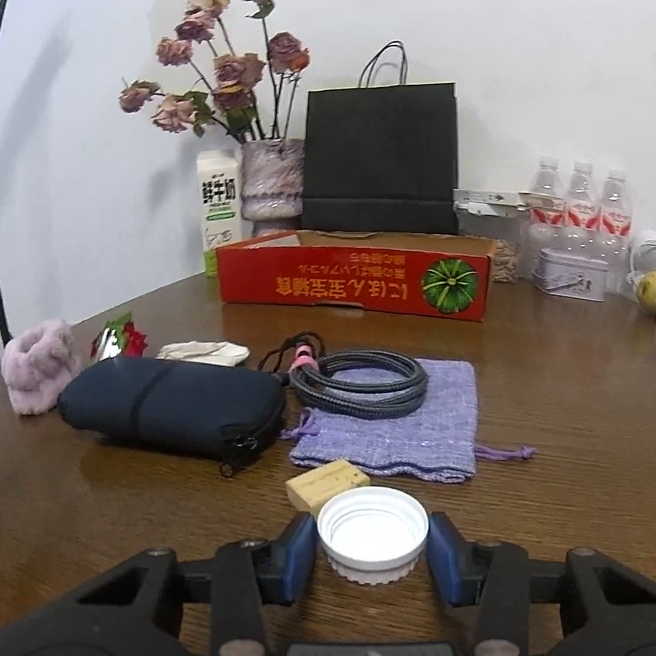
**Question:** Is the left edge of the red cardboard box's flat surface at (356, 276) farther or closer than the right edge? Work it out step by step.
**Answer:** Normal (right, down, forward): (-0.37, 0.32, -0.87)
Result: farther

